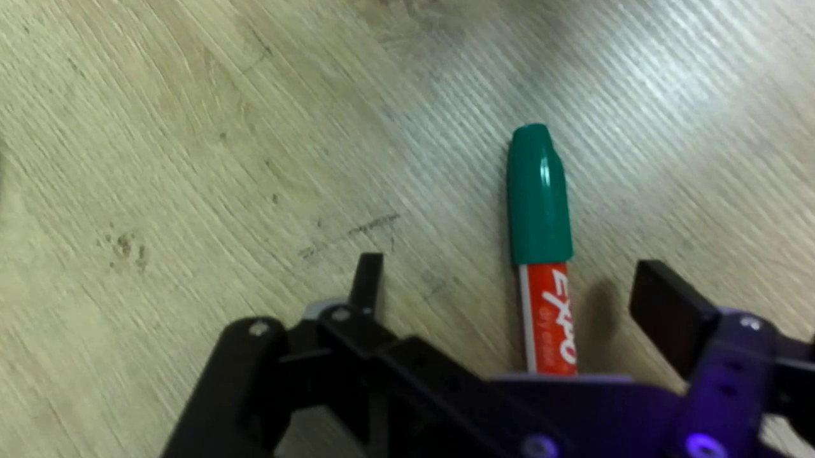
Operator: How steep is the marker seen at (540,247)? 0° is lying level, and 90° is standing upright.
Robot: 2°
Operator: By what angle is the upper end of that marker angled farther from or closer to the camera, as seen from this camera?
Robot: Farther by 4°
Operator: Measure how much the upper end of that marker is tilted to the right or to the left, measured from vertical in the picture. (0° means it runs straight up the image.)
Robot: Left by 5°
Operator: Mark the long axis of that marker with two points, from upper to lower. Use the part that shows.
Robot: (530,124) and (551,375)
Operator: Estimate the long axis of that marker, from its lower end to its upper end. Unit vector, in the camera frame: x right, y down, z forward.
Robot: (-0.05, -0.99, 0.12)
